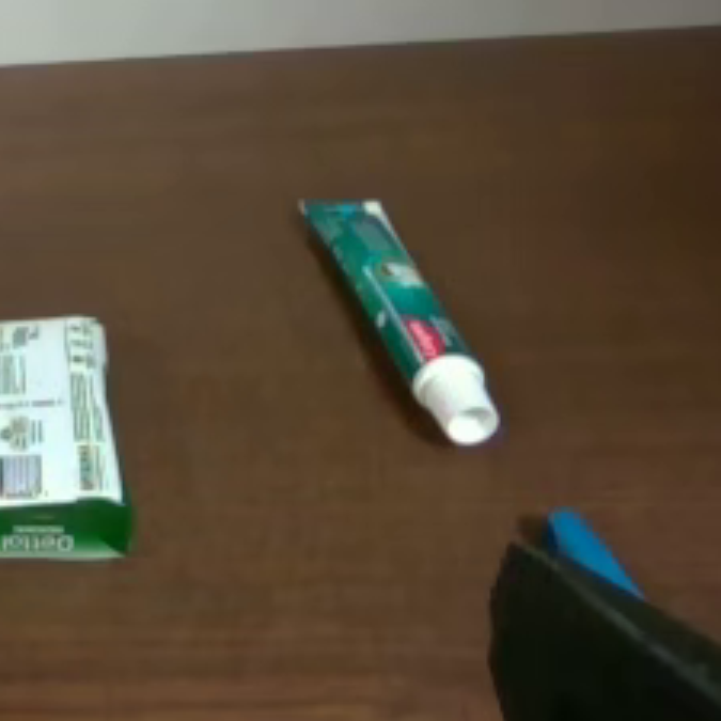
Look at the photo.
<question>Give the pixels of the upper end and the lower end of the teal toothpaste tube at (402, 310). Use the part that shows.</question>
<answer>(325, 190) and (484, 439)</answer>
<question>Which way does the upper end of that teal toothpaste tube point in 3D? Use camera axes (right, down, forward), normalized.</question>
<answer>x=-0.29, y=-0.59, z=0.75</answer>
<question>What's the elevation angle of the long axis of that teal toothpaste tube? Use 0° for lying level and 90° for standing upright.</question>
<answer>2 degrees</answer>
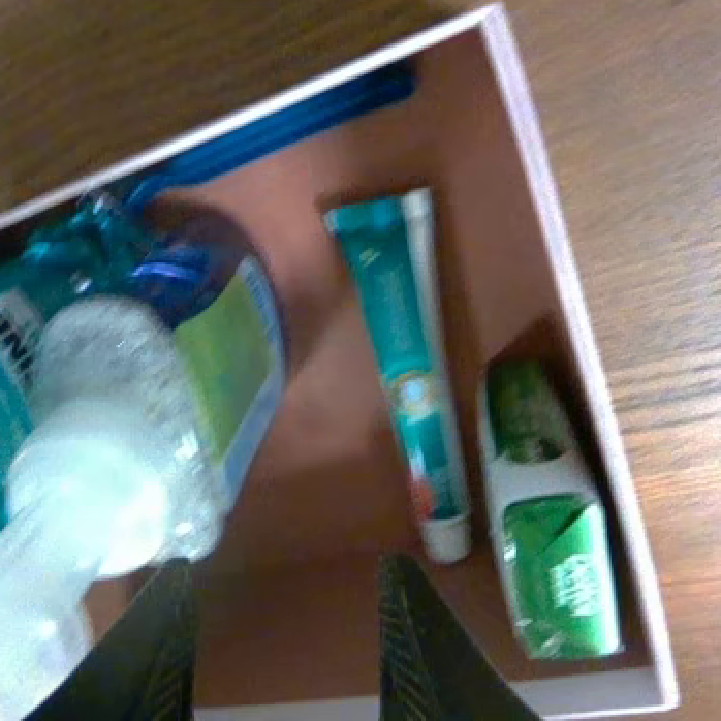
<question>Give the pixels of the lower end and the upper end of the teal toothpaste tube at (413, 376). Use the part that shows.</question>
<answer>(453, 562) and (374, 198)</answer>
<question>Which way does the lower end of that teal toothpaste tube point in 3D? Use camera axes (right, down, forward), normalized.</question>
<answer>x=0.22, y=0.93, z=0.30</answer>
